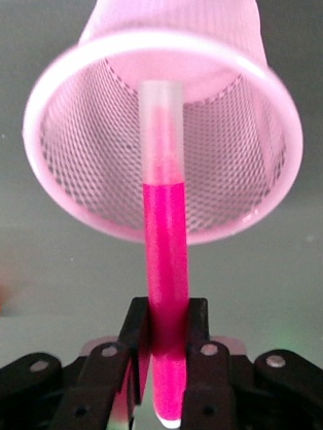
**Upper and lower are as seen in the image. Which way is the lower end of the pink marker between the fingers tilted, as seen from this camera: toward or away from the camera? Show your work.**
Ends: lower (174, 428); upper (158, 80)
Axis, upper to lower (right, down, forward): x=0.05, y=0.98, z=0.19
Result: Away.

